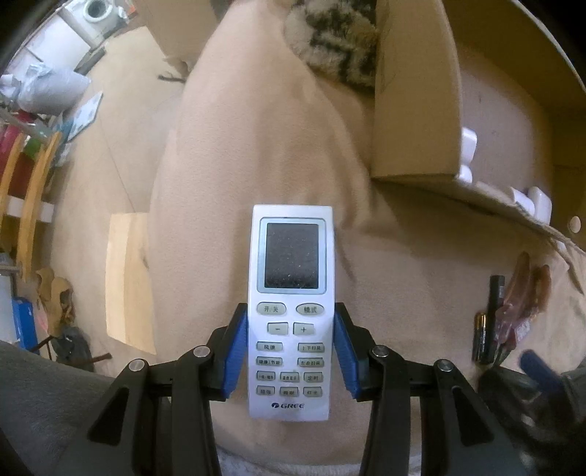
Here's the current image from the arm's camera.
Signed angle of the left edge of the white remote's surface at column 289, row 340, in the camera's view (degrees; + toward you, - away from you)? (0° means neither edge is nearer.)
-1
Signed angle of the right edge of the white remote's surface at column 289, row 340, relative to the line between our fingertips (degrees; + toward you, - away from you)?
1
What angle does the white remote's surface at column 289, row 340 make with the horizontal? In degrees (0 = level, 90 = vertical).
11°.
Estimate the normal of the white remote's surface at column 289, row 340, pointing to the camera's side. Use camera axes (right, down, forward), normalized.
(0.00, -0.32, -0.95)
